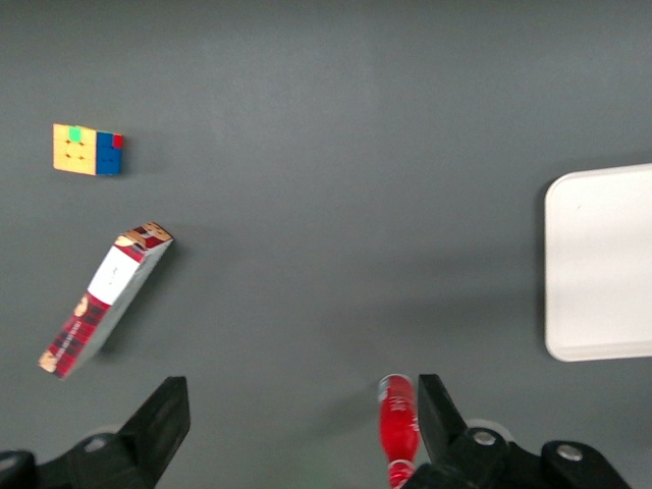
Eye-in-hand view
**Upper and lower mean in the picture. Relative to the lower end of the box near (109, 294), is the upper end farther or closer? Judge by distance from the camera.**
closer

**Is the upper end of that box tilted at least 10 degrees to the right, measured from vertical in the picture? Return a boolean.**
true

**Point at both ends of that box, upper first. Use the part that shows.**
(154, 222) and (58, 377)

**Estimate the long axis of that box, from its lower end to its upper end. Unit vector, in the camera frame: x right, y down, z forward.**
[0.59, -0.78, -0.19]

